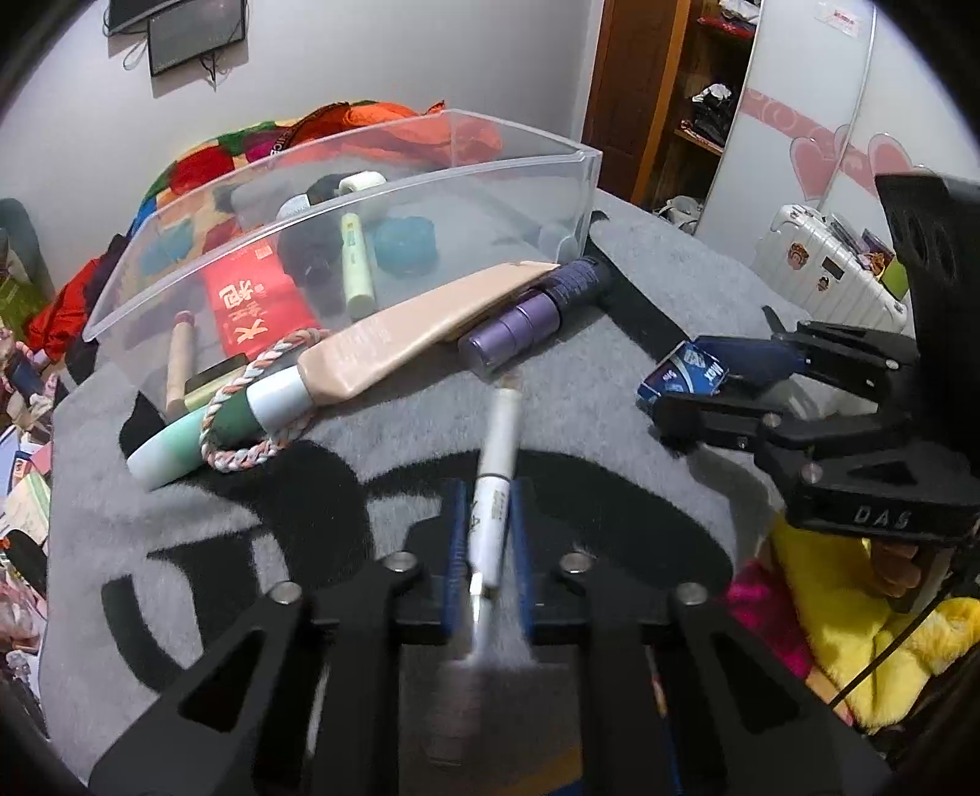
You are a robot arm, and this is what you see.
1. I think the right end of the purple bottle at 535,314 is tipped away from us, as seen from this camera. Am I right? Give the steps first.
Ends: right 603,263; left 468,367
Axis, left to right (right, down, forward): (0.73, -0.62, 0.29)
Result: Yep
